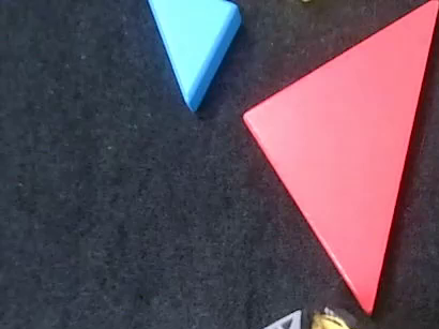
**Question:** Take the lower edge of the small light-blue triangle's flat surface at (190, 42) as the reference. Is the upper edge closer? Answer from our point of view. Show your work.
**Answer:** Normal (right, down, forward): (-0.25, -0.22, -0.94)
Result: No

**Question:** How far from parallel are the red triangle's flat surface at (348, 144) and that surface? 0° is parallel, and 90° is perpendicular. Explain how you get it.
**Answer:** Normal (right, down, forward): (-0.24, -0.29, -0.93)
Other normal: (-0.25, -0.22, -0.94)
Result: 4°

